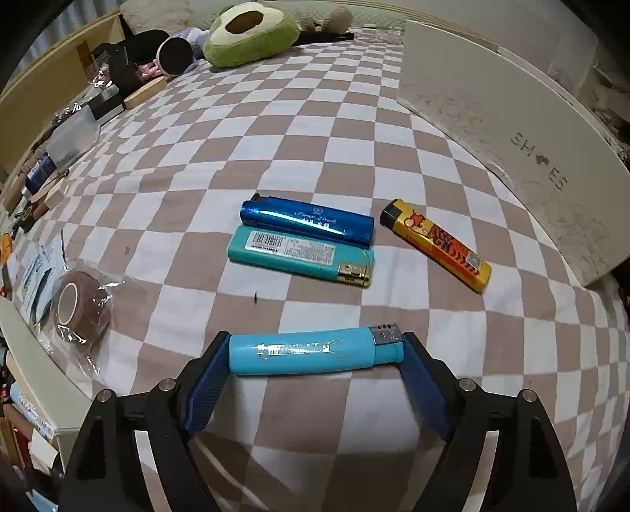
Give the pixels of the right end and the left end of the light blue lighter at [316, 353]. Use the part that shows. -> [402, 341] and [228, 357]
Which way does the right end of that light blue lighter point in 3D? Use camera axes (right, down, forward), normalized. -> (1.00, -0.08, 0.05)
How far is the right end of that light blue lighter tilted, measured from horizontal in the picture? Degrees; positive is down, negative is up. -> -5
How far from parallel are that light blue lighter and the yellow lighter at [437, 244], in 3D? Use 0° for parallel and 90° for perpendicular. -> 48 degrees
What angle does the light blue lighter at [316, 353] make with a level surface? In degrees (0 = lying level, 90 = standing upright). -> 0 degrees
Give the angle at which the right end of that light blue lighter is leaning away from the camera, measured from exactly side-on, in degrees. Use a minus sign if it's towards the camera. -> 1
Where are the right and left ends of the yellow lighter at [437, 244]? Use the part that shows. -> [487, 285] and [385, 206]
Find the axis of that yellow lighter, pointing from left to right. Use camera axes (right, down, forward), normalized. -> (0.73, 0.59, -0.34)
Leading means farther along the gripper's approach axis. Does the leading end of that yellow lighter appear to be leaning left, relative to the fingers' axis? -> Yep
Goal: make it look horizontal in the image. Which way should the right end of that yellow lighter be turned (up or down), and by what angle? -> Turn it 38 degrees up
